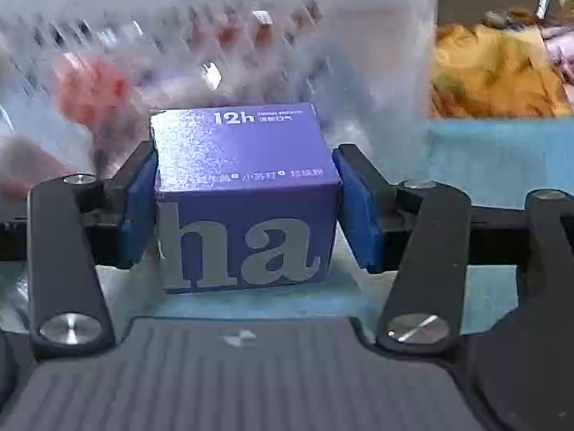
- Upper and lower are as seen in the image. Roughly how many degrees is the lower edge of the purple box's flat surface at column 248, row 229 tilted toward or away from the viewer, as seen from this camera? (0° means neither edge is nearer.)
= 39° away
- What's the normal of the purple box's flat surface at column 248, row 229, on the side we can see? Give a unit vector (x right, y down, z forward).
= x=0.15, y=0.60, z=-0.78
